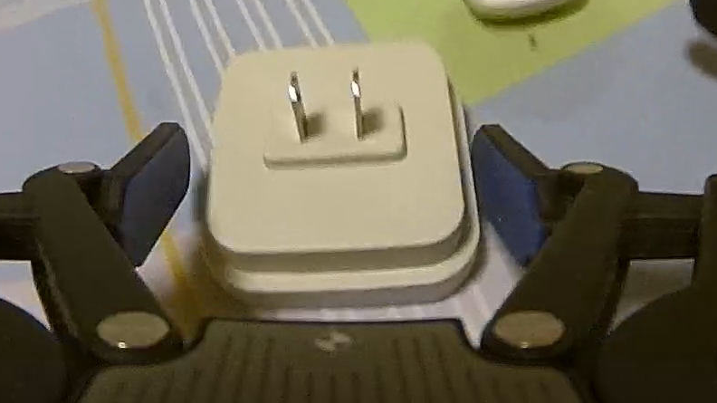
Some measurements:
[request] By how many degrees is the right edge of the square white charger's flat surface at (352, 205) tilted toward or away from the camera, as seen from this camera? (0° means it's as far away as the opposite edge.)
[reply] 3° toward the camera
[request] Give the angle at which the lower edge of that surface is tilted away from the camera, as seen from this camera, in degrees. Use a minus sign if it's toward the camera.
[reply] -25
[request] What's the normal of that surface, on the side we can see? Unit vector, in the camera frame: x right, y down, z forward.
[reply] [-0.05, -0.43, -0.90]
